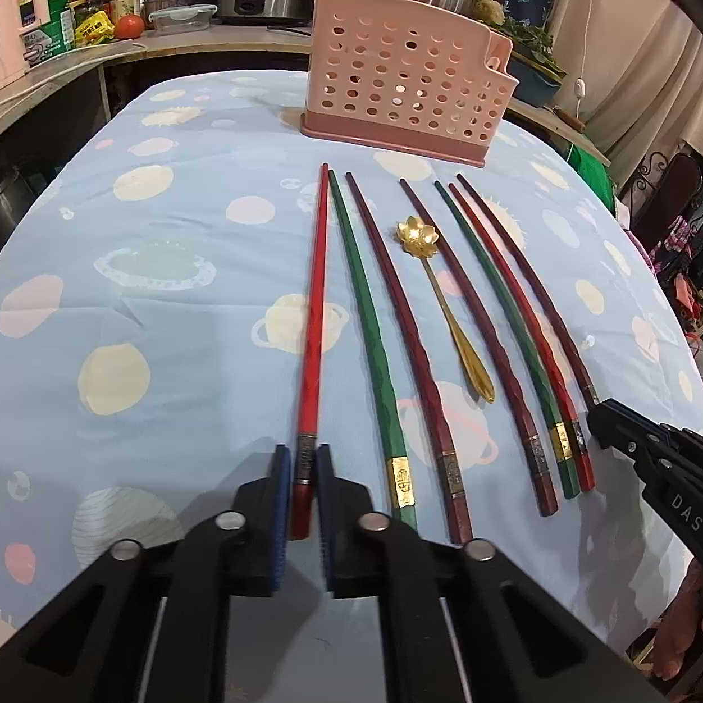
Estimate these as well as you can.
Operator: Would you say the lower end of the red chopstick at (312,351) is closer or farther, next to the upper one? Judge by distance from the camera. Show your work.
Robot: Ends: lower (298,539); upper (324,163)
Axis, upper to lower (right, down, forward): [0.00, 0.86, -0.51]
Result: Closer
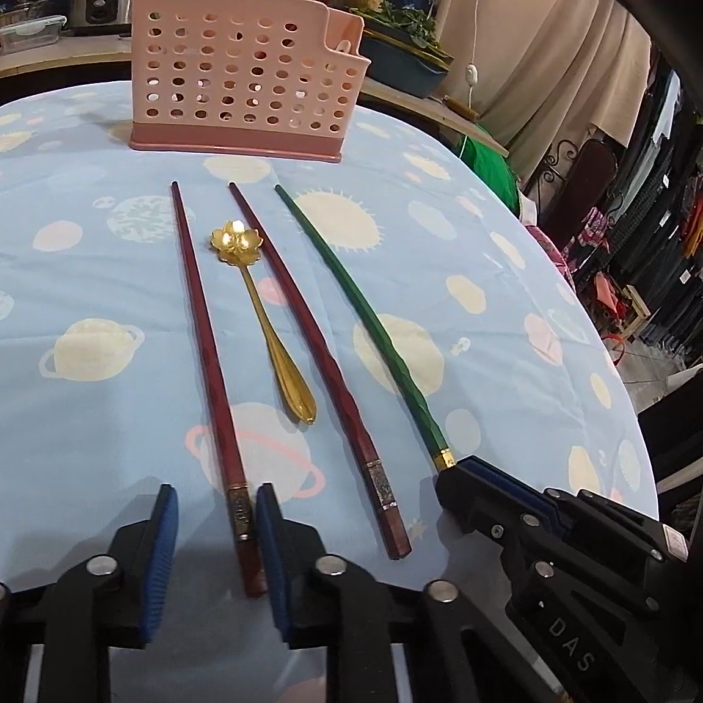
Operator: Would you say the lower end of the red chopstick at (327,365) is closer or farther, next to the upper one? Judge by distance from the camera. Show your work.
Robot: Ends: lower (402,557); upper (230,183)
Axis, upper to lower (right, down, forward): [0.41, 0.81, -0.43]
Result: Closer
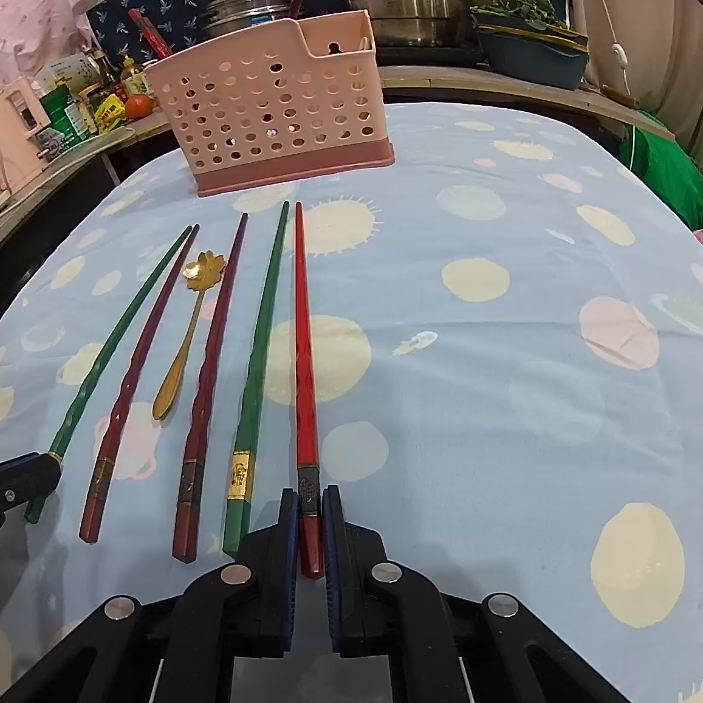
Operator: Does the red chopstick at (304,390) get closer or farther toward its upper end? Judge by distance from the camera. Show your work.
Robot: Ends: upper (298,202); lower (312,578)
Axis, lower to upper (right, down, forward): [-0.11, -0.74, 0.67]
Result: Farther
